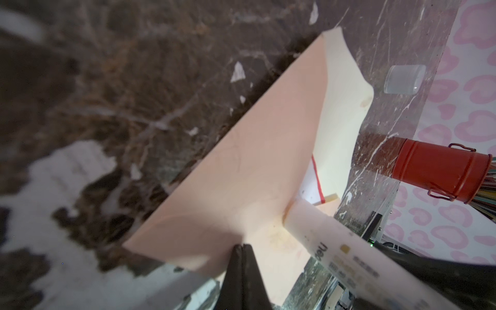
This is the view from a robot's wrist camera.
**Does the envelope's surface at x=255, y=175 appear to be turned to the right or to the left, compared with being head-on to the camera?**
to the right

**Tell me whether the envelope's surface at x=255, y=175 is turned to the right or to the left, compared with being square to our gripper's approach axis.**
to the right

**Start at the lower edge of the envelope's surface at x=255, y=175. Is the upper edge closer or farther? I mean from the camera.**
closer

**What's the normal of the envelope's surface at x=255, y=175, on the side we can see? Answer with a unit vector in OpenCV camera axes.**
x=0.64, y=0.30, z=-0.70

